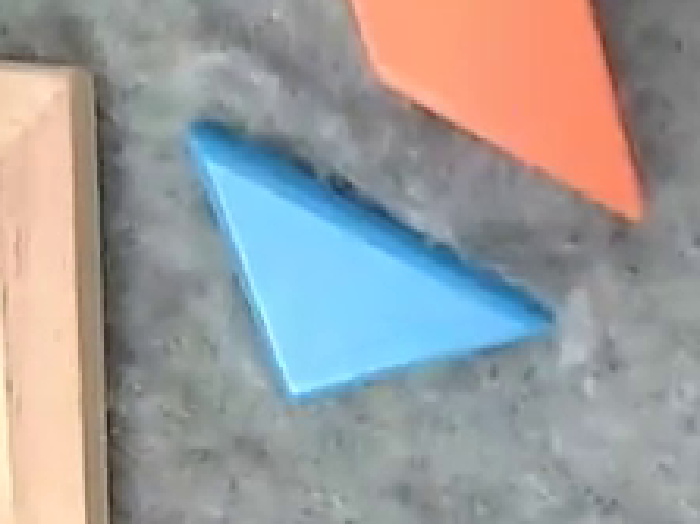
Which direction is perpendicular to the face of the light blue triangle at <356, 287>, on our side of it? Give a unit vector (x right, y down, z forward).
(-0.14, 0.17, -0.98)

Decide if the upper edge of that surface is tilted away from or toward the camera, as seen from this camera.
Toward.

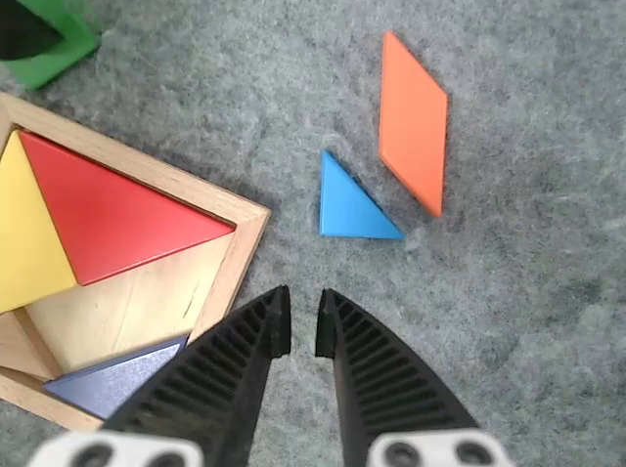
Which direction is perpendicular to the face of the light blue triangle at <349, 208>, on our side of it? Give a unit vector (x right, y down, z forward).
(-0.05, 0.11, -0.99)

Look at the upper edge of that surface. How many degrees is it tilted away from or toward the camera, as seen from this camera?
3° toward.

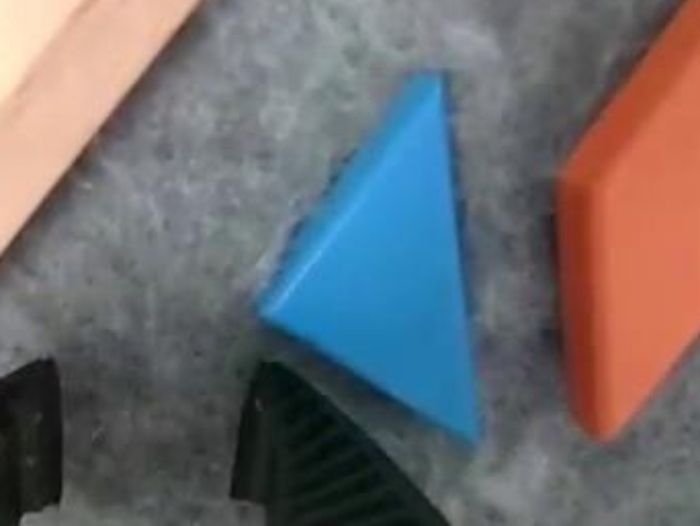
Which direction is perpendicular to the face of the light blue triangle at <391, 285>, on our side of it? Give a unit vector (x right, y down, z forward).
(0.26, 0.31, -0.91)

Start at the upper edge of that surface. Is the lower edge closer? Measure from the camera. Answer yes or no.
No.

